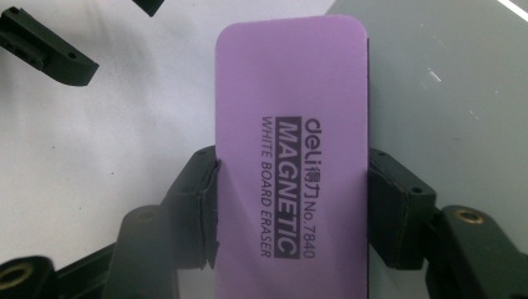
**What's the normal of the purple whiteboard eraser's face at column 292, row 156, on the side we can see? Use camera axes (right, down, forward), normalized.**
(-0.12, 0.07, -0.99)

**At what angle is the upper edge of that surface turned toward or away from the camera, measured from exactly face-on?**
5 degrees toward the camera

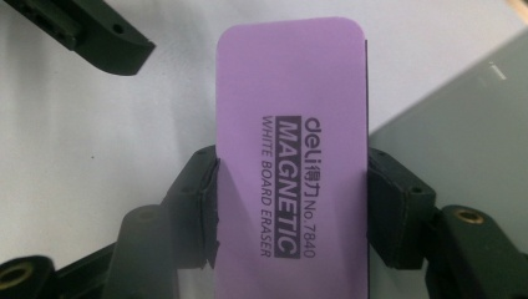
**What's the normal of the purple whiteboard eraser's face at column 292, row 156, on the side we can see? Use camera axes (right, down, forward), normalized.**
(-0.18, -0.02, -0.98)

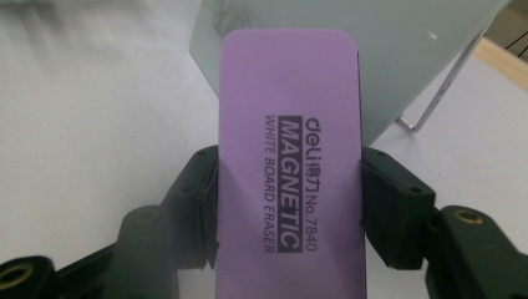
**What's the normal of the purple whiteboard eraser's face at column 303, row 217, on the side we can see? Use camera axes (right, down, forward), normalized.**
(-0.01, -0.04, -1.00)

